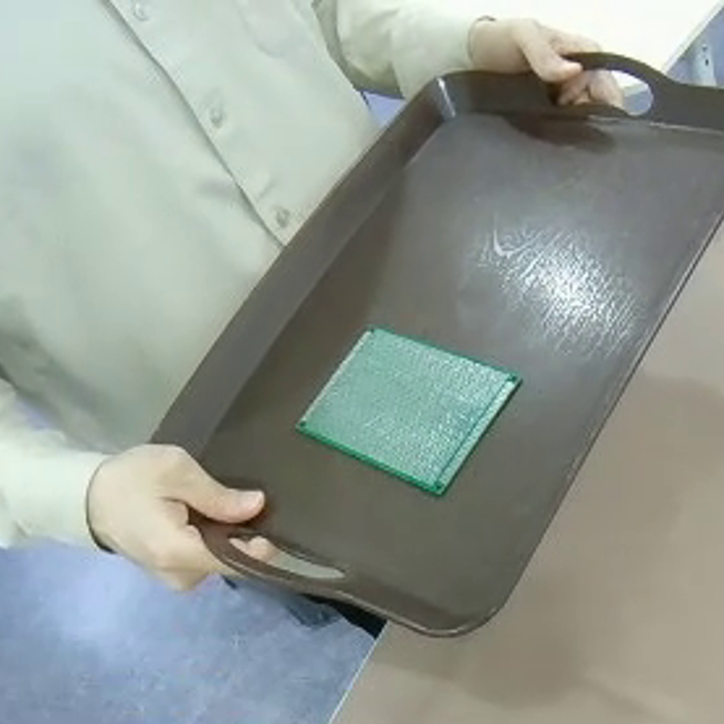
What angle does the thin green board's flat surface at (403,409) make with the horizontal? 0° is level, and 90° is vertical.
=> 3°
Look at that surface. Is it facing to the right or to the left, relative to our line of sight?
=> left
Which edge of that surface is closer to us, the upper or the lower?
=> the lower edge
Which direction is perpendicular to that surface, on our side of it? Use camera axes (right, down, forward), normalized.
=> (-0.44, -0.60, -0.67)
